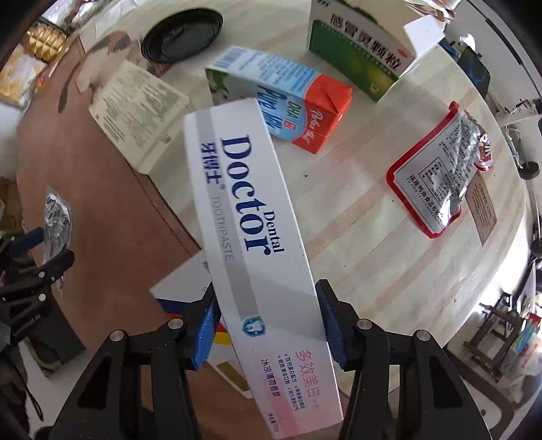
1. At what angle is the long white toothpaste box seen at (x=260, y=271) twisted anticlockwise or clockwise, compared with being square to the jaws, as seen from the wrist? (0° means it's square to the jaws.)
17 degrees anticlockwise.
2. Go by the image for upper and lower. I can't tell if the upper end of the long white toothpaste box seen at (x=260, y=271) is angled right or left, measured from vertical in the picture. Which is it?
Left.
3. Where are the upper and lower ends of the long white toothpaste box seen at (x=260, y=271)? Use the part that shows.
(x=219, y=105) and (x=310, y=432)
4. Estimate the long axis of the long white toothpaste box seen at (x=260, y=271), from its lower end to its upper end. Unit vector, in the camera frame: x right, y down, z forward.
[-0.27, -0.95, 0.16]
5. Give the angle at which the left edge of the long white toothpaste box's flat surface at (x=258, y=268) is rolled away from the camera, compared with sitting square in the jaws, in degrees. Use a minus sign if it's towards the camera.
-1
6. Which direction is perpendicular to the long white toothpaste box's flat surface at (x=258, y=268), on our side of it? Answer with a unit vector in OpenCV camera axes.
[0.04, -0.17, -0.98]
